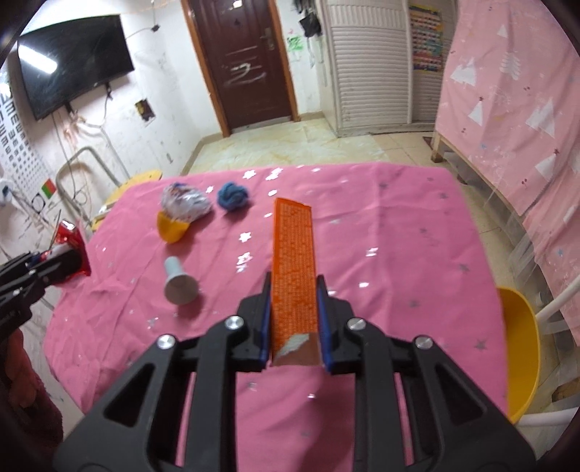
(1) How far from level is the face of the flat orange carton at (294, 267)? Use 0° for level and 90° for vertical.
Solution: 26°
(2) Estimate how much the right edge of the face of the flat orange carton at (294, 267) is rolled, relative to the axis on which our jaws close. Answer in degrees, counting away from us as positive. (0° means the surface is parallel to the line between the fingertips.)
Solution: 14
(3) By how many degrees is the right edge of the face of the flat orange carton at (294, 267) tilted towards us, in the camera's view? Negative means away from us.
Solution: -16
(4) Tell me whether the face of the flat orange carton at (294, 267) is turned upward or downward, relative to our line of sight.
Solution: upward
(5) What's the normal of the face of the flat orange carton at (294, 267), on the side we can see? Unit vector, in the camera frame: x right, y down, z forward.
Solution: (0.23, -0.49, -0.84)
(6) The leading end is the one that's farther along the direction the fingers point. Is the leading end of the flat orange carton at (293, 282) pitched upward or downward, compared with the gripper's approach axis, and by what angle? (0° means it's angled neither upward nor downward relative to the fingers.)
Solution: upward by 45°
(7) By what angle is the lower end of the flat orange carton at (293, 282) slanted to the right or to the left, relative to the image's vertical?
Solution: to the right by 1°
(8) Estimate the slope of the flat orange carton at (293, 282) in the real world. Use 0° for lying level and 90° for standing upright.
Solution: 12°
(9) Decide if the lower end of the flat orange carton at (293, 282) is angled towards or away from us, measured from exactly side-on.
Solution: towards us
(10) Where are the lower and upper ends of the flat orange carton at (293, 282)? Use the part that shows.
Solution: (295, 366) and (291, 197)
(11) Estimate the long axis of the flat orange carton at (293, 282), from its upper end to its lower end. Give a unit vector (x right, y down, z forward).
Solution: (0.02, 0.88, -0.48)
